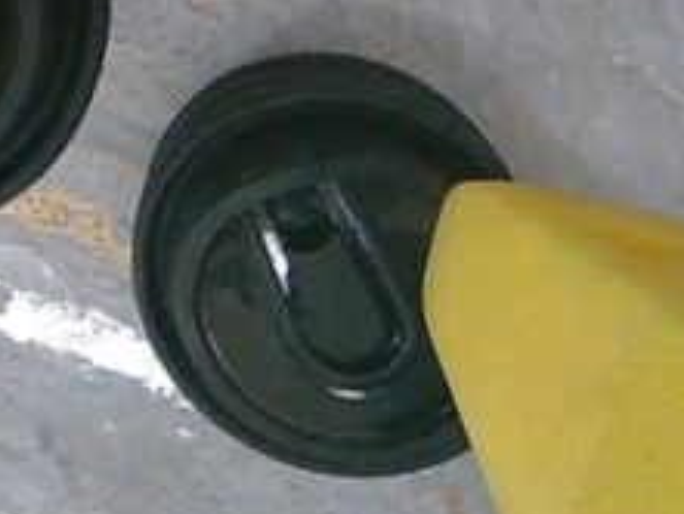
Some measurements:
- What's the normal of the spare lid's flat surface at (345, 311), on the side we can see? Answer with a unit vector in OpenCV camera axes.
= (0.04, 0.40, -0.91)
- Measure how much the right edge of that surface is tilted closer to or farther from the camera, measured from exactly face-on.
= Farther from the camera by 2 deg
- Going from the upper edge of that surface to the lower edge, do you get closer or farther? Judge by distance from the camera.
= Farther
